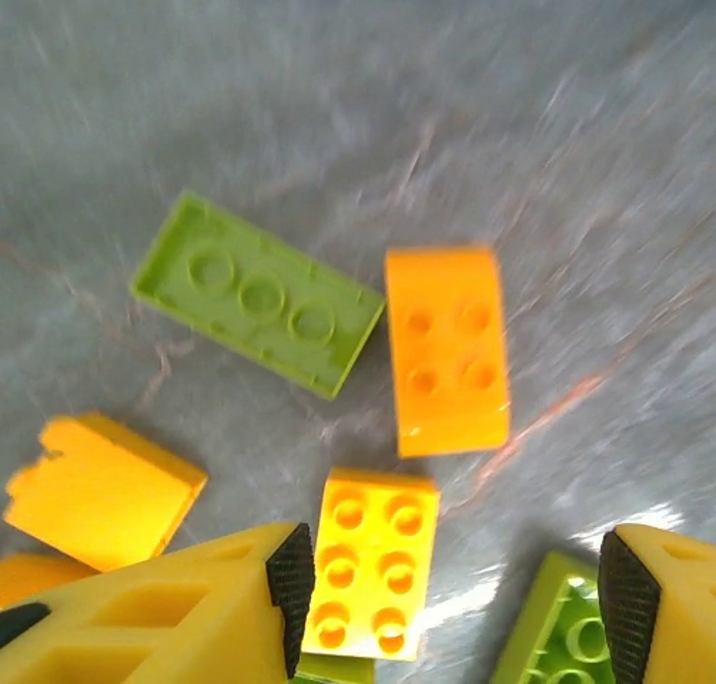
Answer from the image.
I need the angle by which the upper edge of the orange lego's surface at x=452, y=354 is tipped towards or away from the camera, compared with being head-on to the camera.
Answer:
1° away from the camera
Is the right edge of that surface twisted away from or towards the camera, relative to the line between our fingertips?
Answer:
Away from the camera
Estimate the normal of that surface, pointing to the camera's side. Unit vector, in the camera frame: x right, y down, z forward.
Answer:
(-0.05, -0.03, -1.00)
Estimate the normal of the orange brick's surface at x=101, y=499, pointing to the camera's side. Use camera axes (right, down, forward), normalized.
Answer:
(-0.04, -0.01, -1.00)
